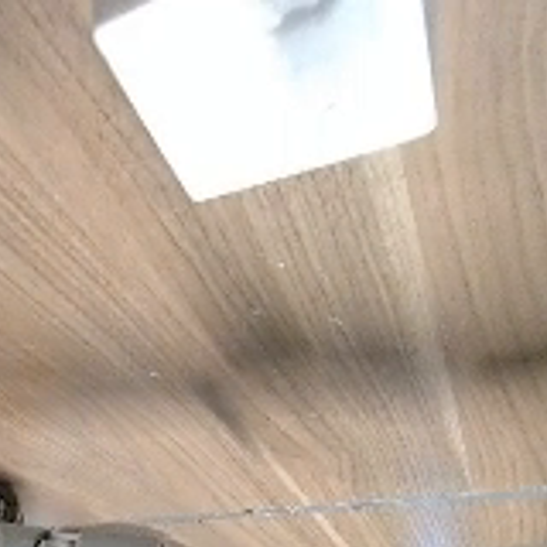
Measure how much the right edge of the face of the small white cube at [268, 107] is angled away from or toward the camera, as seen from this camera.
3 degrees away

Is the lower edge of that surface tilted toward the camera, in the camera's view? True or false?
false

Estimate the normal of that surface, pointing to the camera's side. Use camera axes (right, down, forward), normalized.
x=0.02, y=0.86, z=-0.51

